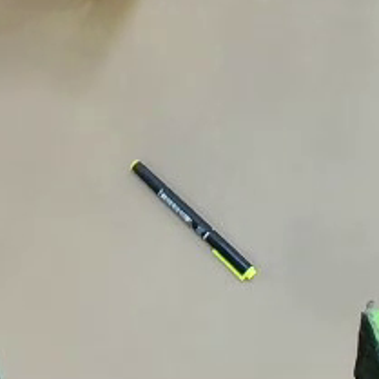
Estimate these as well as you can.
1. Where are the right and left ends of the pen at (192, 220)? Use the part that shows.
(252, 277) and (132, 162)
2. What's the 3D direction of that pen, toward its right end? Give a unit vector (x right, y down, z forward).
x=0.71, y=0.67, z=-0.24
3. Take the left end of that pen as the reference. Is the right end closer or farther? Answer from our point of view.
closer
